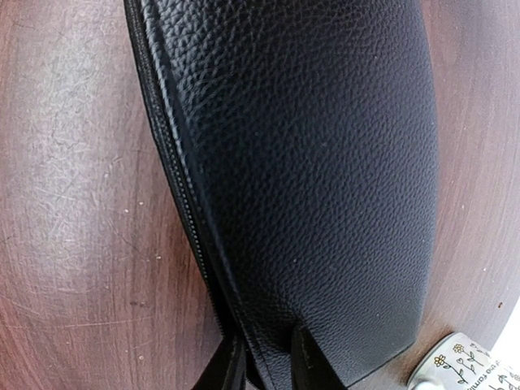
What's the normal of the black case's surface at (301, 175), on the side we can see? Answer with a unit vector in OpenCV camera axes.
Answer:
(0.39, 0.23, -0.89)
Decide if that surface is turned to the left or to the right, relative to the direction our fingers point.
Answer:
Right.
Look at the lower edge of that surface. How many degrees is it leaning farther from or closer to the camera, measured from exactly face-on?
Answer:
12° farther.
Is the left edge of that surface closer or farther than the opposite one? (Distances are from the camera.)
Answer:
Closer.
